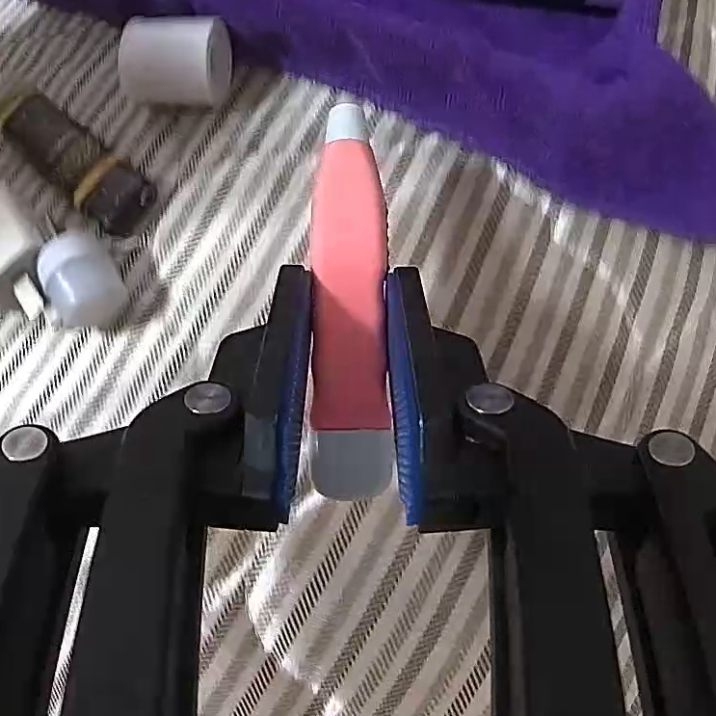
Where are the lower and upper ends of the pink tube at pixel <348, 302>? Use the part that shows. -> <351, 500> and <346, 102>
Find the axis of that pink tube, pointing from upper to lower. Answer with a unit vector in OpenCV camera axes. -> (0.02, 0.99, -0.13)
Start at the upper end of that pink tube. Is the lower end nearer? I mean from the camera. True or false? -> True
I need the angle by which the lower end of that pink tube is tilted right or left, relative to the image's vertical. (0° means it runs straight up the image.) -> Right by 1 deg
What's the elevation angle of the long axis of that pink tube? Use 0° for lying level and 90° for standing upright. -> 2 deg
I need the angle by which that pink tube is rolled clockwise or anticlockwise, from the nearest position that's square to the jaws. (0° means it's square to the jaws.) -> Anticlockwise by 1 deg
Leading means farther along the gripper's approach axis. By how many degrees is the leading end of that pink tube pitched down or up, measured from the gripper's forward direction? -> Up by 46 deg
